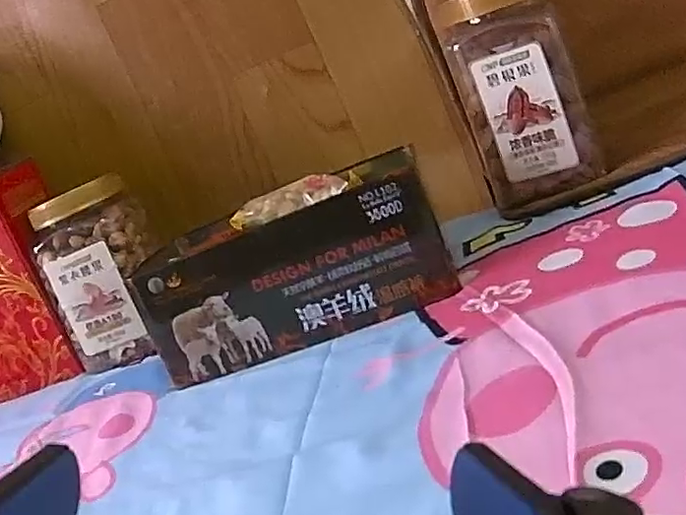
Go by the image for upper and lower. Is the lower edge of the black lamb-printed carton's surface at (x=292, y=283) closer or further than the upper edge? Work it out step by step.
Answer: Normal (right, down, forward): (-0.08, 0.25, -0.96)
Result: Further
